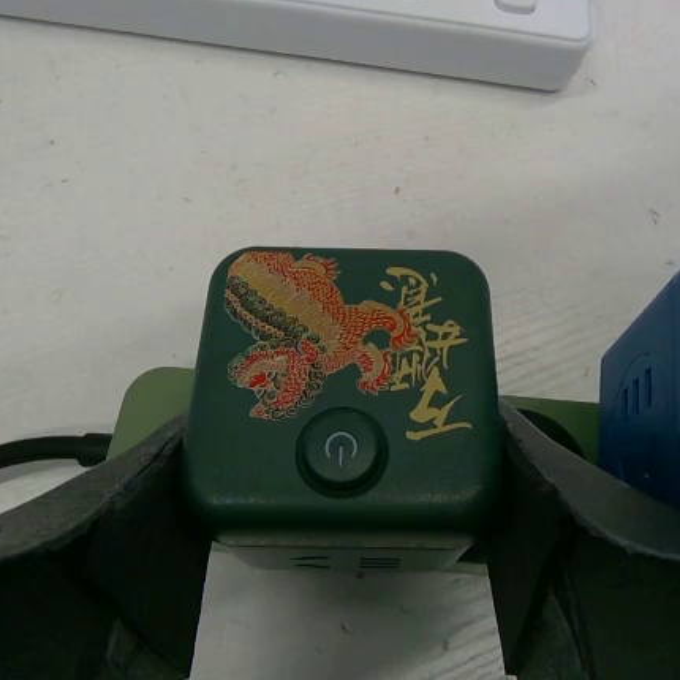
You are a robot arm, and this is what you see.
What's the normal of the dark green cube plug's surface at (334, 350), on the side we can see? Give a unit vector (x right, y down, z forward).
x=-0.03, y=-0.41, z=-0.91

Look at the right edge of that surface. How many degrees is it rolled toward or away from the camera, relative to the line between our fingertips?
away from the camera by 2 deg

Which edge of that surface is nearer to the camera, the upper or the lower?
the lower edge

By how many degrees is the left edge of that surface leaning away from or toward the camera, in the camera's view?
away from the camera by 2 deg

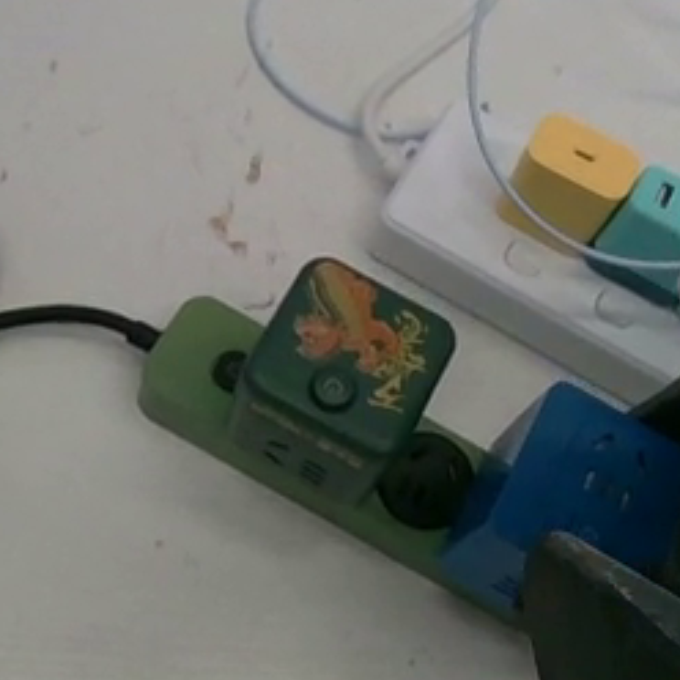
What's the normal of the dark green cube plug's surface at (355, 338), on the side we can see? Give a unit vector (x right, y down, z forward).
x=0.16, y=-0.37, z=-0.92

